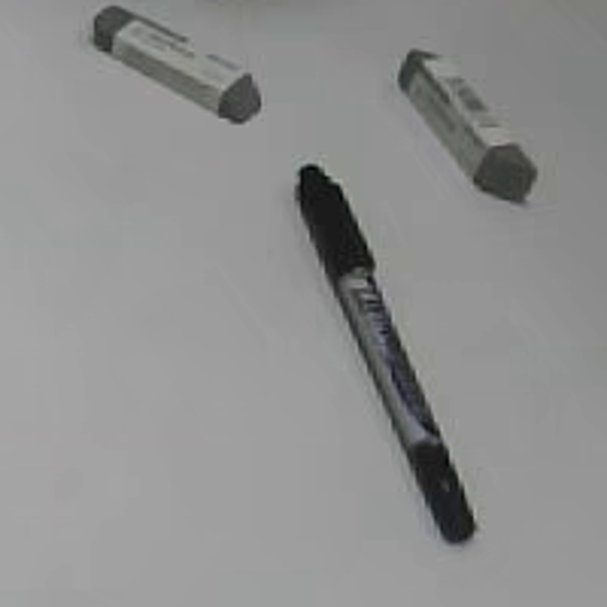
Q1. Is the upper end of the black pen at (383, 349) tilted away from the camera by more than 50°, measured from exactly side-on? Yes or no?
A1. No.

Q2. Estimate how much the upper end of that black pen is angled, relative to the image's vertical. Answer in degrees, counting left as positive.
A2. 23

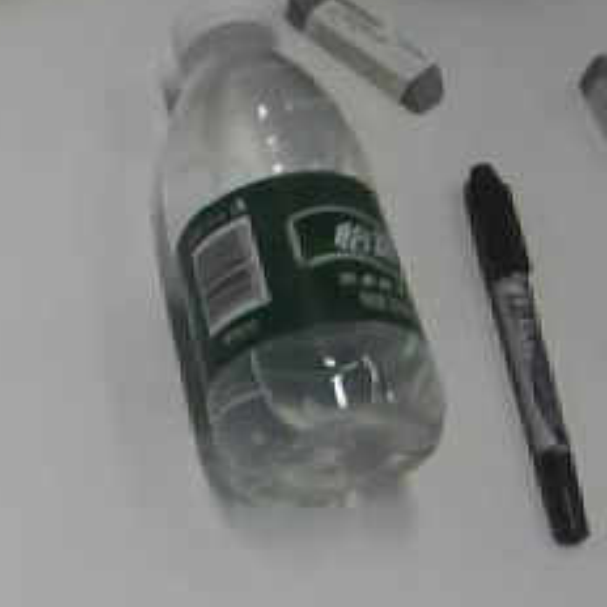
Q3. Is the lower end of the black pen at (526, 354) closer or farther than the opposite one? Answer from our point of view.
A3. Closer.

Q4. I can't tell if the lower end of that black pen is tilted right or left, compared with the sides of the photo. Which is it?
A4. Right.

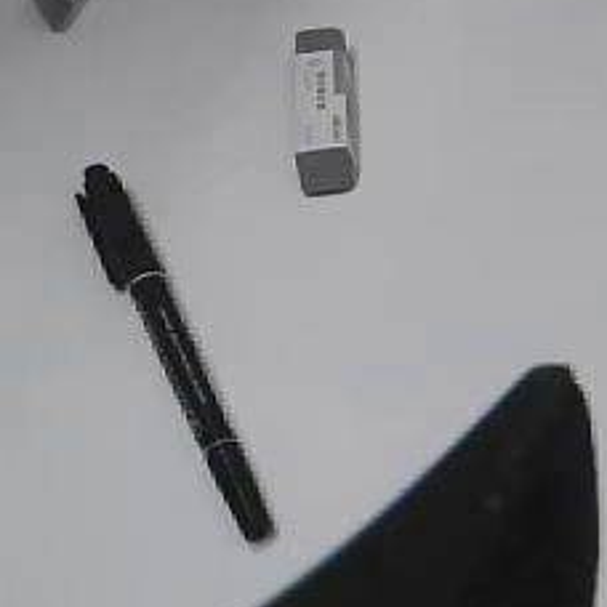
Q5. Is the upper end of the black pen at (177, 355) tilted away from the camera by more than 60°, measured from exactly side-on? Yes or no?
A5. No.

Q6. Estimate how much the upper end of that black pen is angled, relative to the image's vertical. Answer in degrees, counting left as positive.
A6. 25

